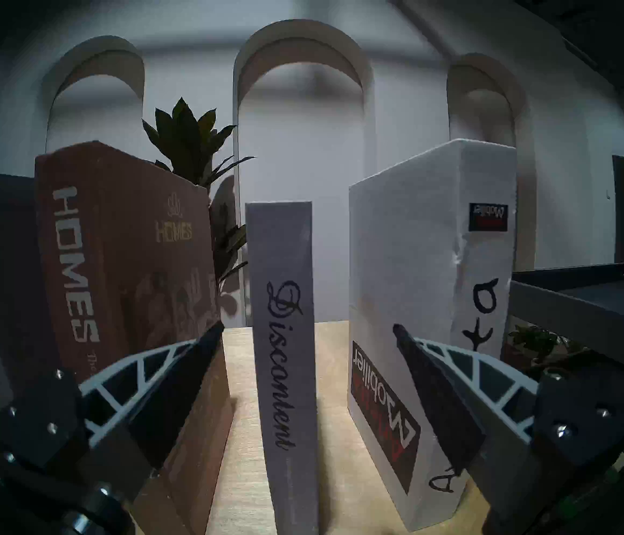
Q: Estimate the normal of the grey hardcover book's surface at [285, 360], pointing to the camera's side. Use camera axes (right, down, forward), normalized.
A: (0.04, 0.16, -0.99)
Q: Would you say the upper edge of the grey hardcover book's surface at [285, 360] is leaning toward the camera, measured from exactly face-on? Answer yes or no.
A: yes
